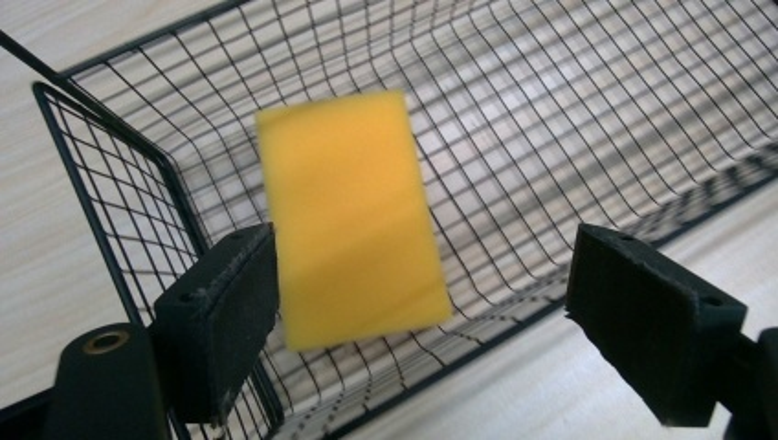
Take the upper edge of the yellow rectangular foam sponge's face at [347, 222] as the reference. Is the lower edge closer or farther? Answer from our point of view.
closer
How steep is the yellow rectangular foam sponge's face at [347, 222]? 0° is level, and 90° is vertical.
1 degree
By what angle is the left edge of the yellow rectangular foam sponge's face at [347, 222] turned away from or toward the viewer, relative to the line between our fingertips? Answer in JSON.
{"direction": "toward", "degrees": 1}
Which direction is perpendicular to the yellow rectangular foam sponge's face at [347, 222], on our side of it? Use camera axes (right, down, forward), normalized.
(0.02, -0.22, -0.98)
